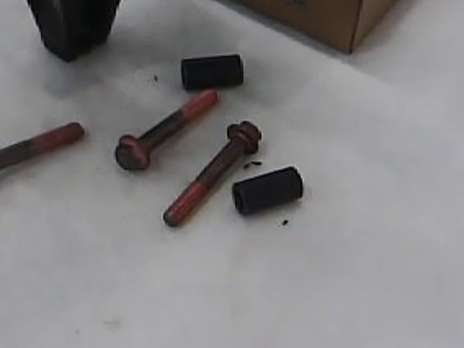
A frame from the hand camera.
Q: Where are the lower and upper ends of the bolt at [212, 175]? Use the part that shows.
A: [168, 225] and [255, 125]
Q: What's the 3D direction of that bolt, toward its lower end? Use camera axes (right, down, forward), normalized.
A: x=-0.56, y=0.66, z=-0.51
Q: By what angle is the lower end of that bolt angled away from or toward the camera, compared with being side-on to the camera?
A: toward the camera by 30°
